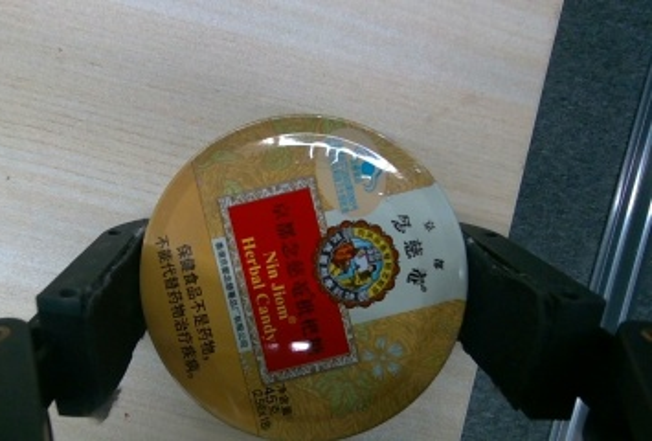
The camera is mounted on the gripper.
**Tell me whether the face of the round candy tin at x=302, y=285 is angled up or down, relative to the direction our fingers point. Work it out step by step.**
Normal (right, down, forward): (0.14, -0.04, -0.99)
Fingers: (-0.15, -0.31, 0.94)
Result: up

